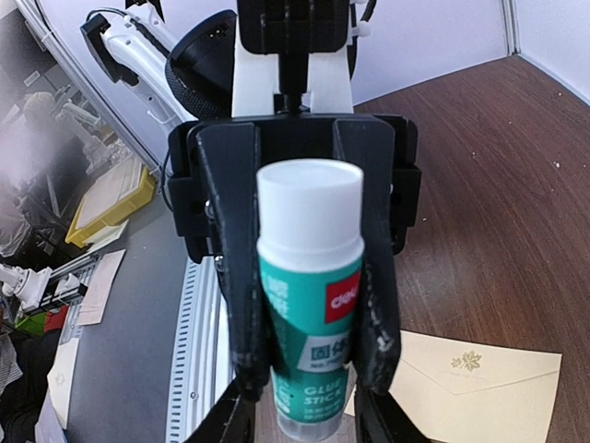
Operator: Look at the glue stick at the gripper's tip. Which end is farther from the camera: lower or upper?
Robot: The lower end.
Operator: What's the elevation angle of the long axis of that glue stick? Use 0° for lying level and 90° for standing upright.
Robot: 55°.
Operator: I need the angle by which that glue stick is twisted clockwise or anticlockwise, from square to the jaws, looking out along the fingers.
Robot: 0°.
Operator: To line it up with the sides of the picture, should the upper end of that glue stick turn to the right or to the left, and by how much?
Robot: 0°.
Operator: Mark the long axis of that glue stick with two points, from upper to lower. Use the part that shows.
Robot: <309, 159> and <310, 441>
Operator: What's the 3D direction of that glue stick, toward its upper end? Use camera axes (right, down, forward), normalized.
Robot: (-0.03, -0.93, -0.36)
